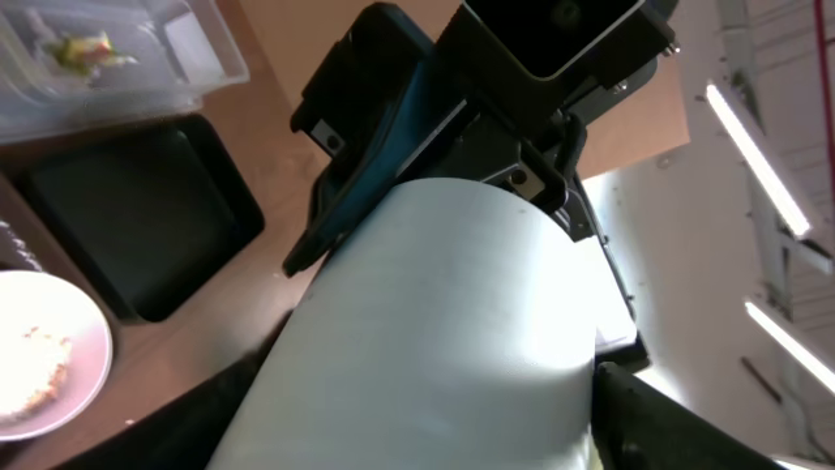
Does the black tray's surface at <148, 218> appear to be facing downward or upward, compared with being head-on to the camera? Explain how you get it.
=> Normal (right, down, forward): (0.92, -0.31, -0.25)
Result: up
